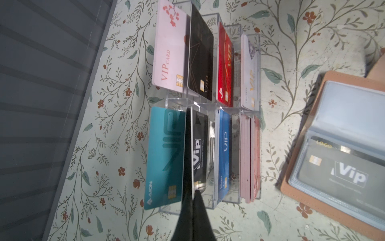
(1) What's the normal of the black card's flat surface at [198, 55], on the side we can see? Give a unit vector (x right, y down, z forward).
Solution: (0.80, -0.01, -0.59)
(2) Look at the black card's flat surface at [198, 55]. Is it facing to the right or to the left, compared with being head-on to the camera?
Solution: To the right
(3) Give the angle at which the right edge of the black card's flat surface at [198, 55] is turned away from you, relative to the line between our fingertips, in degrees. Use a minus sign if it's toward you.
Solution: 53
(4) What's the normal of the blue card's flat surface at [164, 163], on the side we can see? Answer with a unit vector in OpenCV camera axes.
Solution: (0.43, -0.06, -0.90)
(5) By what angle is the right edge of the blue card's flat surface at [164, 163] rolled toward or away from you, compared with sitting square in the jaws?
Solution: Away from me by 25 deg
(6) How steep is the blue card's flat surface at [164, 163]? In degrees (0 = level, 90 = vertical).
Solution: 43 deg
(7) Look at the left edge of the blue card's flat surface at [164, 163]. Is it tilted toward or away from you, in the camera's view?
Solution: Toward me
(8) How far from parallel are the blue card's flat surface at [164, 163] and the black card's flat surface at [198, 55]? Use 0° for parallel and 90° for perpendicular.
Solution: 28 deg
